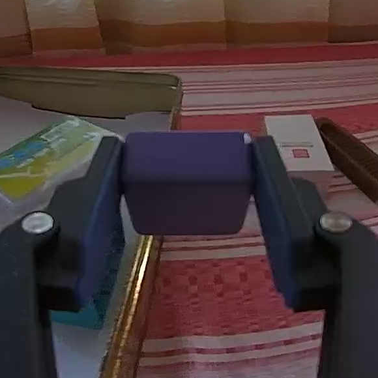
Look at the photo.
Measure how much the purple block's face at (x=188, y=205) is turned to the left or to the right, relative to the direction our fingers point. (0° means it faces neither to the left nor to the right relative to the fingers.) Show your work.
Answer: Normal (right, down, forward): [0.00, 0.81, -0.58]
Fingers: [-0.02, -0.59, 0.81]
Result: to the left by 1 degree
